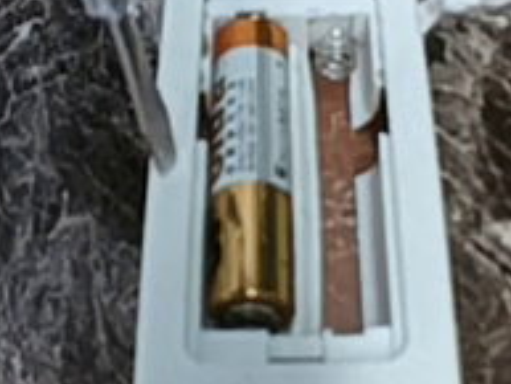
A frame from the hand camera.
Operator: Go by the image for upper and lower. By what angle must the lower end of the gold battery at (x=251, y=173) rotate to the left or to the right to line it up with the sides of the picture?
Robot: Turn it left by 1°.
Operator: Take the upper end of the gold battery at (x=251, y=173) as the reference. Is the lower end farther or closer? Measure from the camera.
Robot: Closer.
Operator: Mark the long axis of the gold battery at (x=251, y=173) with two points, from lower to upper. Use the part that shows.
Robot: (x=254, y=330) and (x=248, y=17)
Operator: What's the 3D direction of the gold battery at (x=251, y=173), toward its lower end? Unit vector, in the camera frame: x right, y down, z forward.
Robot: (0.02, 0.85, -0.52)
